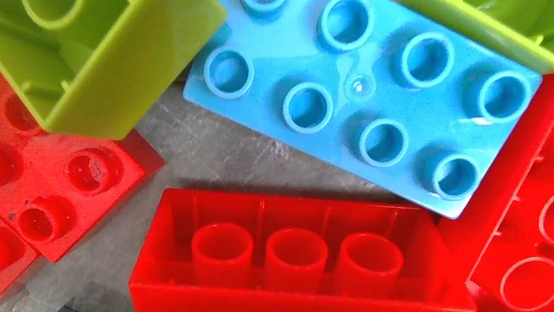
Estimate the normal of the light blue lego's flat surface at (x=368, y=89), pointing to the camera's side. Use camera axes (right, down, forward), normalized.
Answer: [0.04, 0.08, -1.00]
